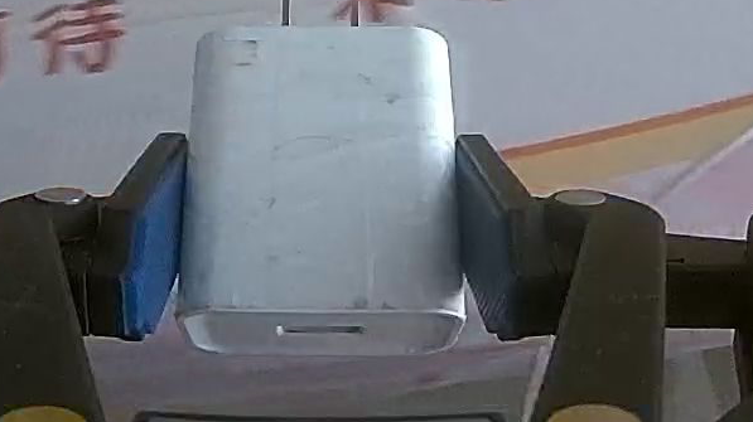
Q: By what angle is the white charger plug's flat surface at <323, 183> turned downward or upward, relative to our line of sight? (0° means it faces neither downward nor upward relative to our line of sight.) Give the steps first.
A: Normal (right, down, forward): [0.10, -0.37, -0.92]
Result: Up by 23°
